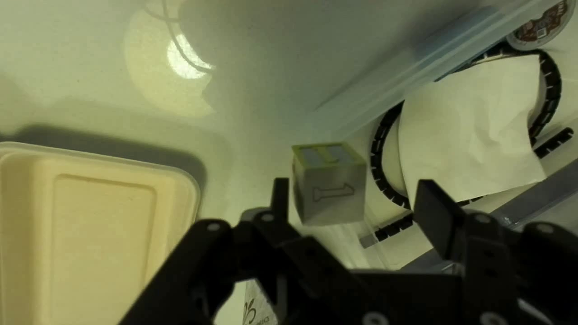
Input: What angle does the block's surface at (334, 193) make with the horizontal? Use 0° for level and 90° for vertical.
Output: 3 deg
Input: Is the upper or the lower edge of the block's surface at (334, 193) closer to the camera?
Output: the upper edge
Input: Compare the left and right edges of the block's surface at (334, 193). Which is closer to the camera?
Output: the left edge
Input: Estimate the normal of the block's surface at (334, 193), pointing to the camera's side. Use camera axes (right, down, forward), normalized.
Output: [0.14, 0.33, -0.93]
